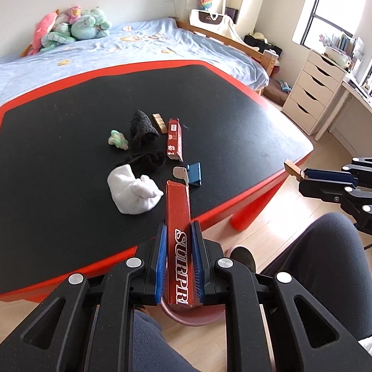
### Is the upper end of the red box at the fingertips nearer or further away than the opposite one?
further away

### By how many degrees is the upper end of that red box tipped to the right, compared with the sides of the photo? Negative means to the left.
-2

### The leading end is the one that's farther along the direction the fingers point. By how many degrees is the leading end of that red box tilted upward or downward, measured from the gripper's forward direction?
up by 46°

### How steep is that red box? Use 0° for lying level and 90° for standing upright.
6°

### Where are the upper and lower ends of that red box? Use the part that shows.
(177, 180) and (181, 307)

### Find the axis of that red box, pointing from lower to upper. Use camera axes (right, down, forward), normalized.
[-0.05, -0.89, 0.46]

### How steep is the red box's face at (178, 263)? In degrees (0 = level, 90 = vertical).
11°

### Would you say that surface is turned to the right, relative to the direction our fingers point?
yes

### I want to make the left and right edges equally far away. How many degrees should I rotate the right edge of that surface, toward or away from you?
turn it toward me by 15°

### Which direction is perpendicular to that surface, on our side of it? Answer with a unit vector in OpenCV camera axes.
[0.30, -0.41, -0.86]

